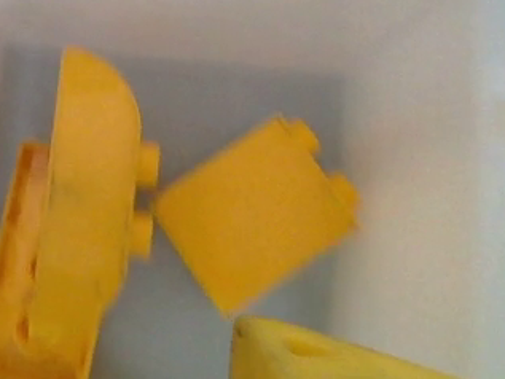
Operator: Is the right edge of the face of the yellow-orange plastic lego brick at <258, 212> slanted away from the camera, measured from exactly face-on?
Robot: Yes.
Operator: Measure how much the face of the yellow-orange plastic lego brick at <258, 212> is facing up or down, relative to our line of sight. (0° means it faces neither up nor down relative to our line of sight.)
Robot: 0°.
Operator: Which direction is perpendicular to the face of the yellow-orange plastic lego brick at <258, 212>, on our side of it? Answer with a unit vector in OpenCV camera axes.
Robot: (0.15, -0.04, -0.99)
